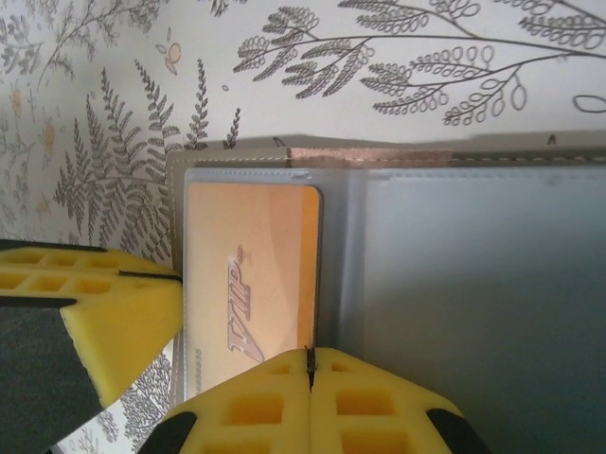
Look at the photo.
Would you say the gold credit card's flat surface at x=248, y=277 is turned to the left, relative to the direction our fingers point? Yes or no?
Yes.
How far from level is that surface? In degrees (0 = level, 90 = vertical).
4 degrees.
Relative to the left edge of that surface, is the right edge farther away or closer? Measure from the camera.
Closer.
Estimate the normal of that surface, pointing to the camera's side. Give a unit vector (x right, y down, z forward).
[-0.66, 0.05, -0.75]
